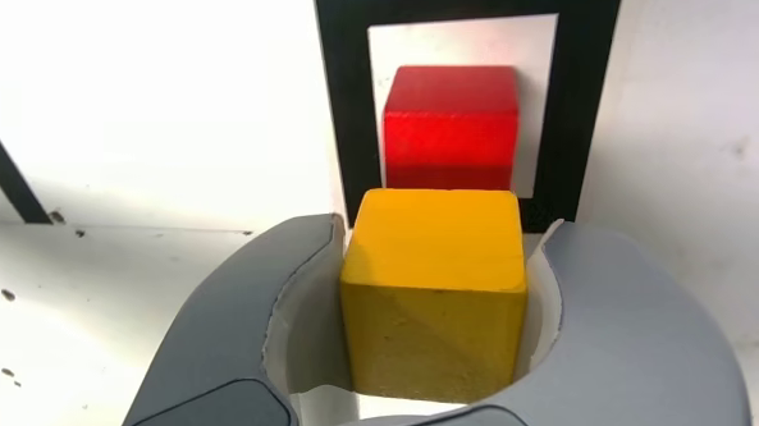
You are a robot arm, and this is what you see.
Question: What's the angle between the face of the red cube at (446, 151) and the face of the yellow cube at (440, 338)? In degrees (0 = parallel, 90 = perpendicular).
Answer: 3 degrees

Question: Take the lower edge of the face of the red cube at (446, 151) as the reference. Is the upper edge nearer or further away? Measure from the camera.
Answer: nearer

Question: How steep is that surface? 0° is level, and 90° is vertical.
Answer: 3 degrees

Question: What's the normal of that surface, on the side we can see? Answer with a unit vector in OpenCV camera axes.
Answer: (-0.17, 0.53, -0.83)

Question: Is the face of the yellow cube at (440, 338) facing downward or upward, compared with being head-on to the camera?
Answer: down

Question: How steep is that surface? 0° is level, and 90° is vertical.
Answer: 6 degrees

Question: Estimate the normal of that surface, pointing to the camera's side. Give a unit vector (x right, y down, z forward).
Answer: (-0.18, 0.49, -0.86)

